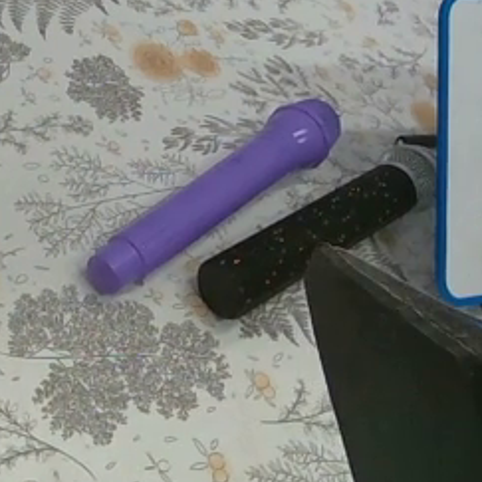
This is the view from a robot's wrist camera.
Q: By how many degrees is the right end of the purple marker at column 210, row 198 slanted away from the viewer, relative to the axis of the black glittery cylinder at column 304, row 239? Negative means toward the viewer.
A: 0
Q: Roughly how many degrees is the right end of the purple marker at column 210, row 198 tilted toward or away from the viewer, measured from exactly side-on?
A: 43° away.
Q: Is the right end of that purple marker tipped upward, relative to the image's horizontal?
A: Yes.
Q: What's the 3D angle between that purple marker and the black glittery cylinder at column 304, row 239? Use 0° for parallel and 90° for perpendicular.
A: 7°.
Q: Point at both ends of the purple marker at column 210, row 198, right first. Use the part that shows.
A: column 334, row 110 and column 91, row 284
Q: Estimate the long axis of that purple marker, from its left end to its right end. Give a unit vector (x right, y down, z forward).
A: (0.59, -0.47, 0.66)
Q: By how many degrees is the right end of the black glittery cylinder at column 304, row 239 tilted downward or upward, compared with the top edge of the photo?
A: 32° up.
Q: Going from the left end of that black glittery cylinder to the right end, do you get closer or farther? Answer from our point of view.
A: Farther.
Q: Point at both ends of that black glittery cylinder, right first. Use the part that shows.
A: column 409, row 174 and column 204, row 300
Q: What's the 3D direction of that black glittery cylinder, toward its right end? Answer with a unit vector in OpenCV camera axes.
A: (0.64, -0.37, 0.67)
